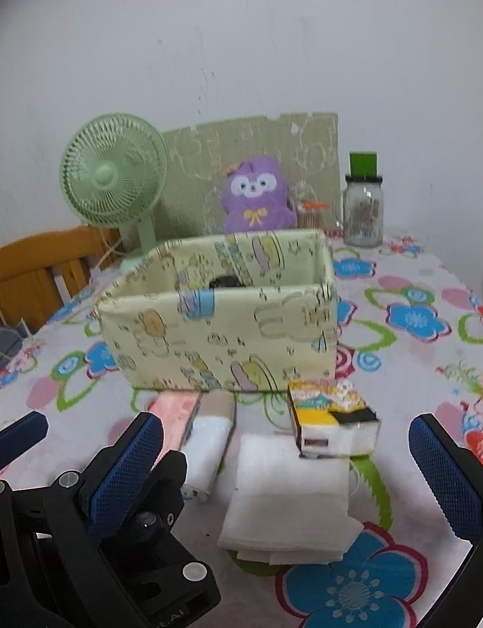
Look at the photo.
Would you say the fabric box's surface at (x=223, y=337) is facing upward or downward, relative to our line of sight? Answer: Down.
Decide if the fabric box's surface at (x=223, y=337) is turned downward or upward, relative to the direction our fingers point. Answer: Down.
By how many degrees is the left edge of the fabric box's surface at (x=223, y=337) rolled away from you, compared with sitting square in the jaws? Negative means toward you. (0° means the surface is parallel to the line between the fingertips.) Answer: 2
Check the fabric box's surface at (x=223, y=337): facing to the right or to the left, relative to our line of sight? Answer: Left.
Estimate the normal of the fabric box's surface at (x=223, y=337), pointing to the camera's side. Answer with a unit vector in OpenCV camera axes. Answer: [-0.15, 0.53, -0.84]
